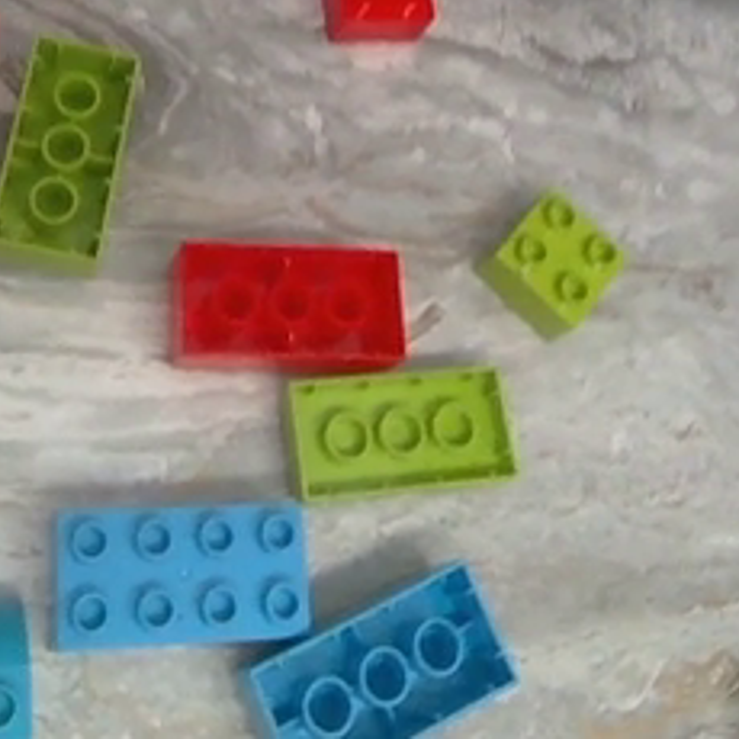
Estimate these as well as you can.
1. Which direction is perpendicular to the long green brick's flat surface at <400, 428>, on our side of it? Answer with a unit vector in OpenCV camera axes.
[0.33, -0.11, -0.94]
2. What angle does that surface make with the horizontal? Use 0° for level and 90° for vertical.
5 degrees
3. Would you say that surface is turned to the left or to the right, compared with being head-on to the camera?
to the right
